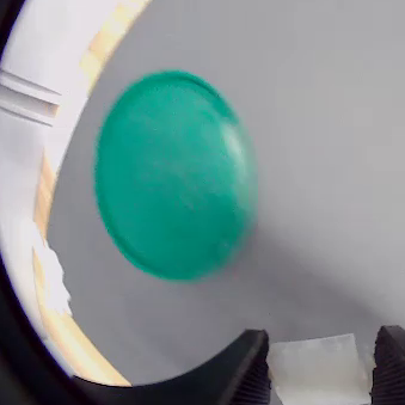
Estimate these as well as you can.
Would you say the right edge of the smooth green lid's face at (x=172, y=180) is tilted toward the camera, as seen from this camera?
Yes.
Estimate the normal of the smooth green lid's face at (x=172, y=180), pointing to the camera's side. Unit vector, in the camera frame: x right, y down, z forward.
[-0.38, 0.04, -0.93]
